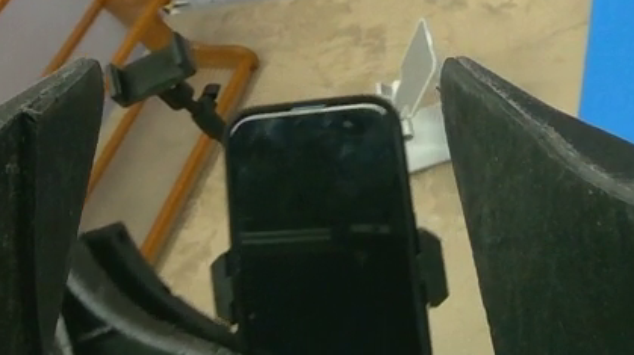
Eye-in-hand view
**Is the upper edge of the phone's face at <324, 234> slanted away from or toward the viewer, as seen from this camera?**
toward

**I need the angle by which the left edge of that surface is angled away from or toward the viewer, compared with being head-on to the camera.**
away by 9 degrees

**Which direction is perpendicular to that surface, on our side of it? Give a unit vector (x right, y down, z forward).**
x=-0.16, y=0.09, z=-0.98

